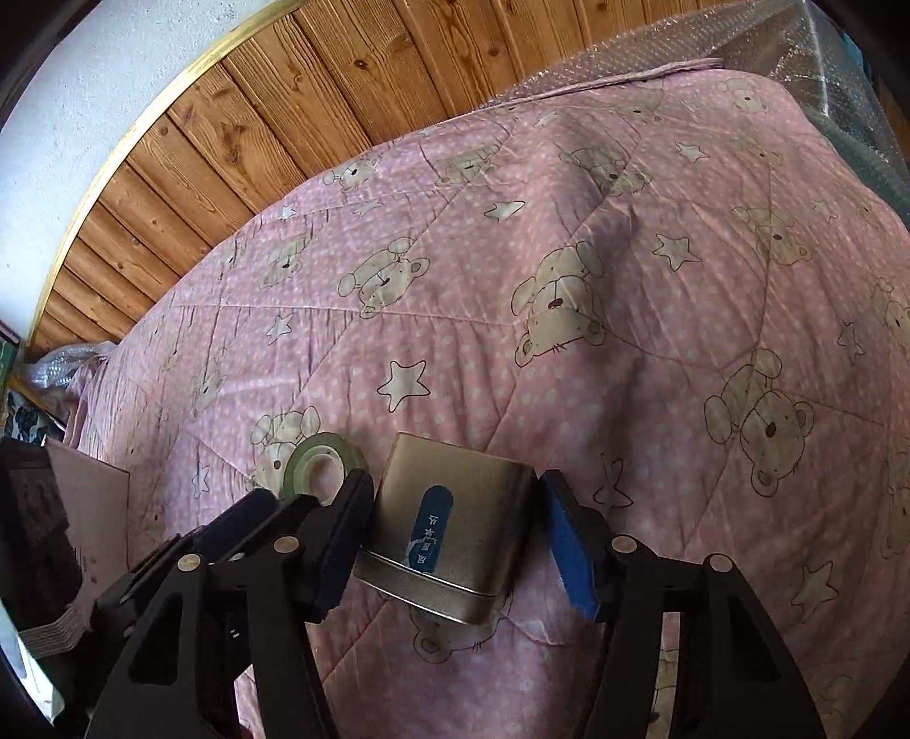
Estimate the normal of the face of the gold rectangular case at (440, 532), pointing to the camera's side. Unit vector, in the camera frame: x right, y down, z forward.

[-0.20, -0.40, -0.90]

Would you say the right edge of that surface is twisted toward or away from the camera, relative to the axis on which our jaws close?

toward the camera

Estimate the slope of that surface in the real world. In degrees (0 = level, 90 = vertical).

8°

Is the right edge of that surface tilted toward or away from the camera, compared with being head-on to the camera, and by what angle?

toward the camera by 14°

